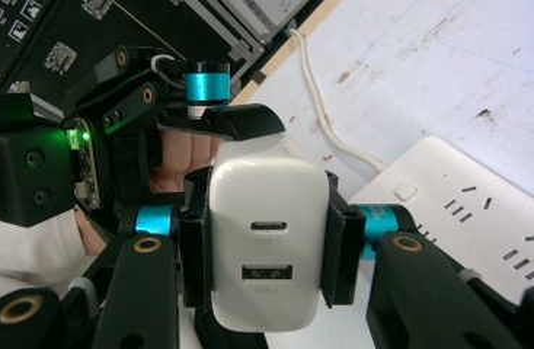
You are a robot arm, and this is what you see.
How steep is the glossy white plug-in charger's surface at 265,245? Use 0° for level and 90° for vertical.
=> 66°
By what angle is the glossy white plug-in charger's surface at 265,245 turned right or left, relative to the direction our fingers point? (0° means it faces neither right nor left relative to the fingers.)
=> Left by 2°
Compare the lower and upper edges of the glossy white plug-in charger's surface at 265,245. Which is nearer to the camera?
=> The upper edge
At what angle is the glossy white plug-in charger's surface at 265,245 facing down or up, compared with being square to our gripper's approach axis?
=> Up by 3°
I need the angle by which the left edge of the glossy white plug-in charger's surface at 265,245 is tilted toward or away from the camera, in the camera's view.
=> Toward the camera by 6°
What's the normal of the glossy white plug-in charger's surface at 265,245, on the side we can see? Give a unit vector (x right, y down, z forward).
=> [0.10, 0.25, -0.96]
